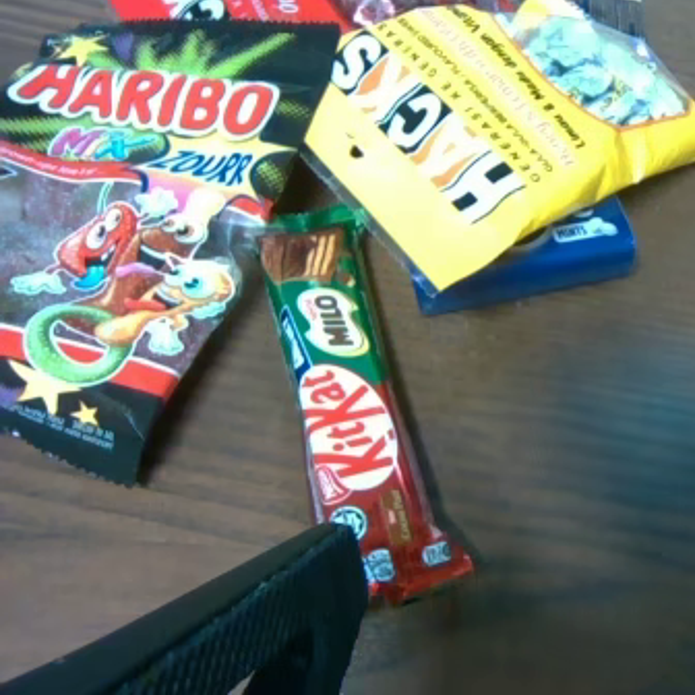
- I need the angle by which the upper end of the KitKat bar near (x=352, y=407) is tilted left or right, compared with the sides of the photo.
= Left by 16 deg
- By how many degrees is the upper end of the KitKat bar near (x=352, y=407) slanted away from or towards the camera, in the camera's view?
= Away from the camera by 30 deg
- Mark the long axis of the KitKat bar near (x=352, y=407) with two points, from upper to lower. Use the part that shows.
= (x=297, y=214) and (x=408, y=598)
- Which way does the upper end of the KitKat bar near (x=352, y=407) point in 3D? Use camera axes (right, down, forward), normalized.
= [-0.22, -0.81, 0.54]
